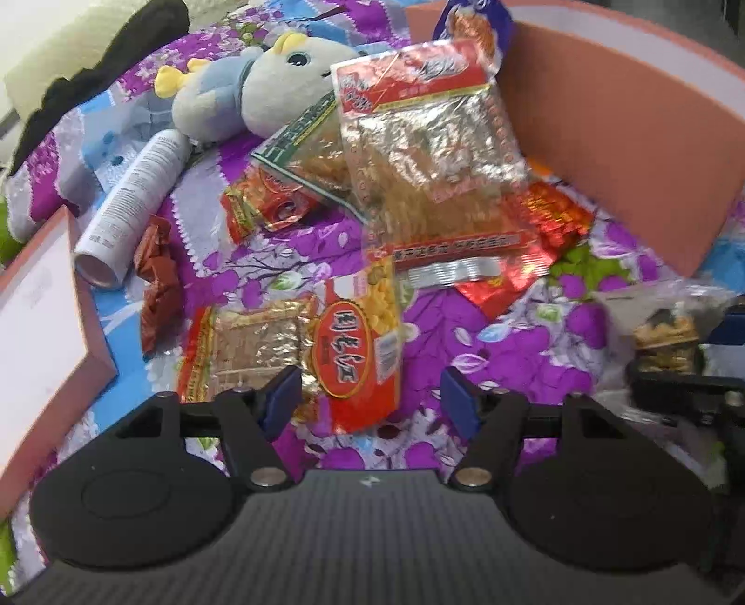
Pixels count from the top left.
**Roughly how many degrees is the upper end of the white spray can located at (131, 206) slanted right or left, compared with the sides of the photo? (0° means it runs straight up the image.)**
31° right

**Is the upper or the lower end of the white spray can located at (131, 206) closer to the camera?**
lower

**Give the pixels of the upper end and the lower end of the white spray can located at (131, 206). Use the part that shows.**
(181, 133) and (90, 284)

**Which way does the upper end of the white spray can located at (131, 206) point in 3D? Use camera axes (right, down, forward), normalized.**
(-0.01, -0.84, 0.55)

